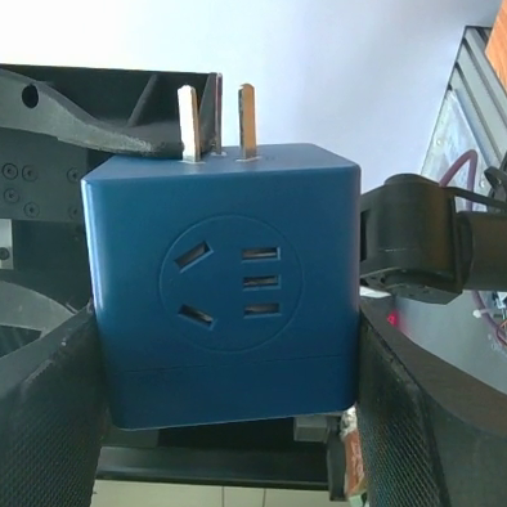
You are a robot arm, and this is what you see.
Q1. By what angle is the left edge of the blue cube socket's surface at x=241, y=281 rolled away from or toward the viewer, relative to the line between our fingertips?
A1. 5 degrees toward

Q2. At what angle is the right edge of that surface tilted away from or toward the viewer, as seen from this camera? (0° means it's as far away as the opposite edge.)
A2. 3 degrees away

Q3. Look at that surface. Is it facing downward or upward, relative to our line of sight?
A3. Down

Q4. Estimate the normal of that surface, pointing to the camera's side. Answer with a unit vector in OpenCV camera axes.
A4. (0.08, 0.24, -0.97)

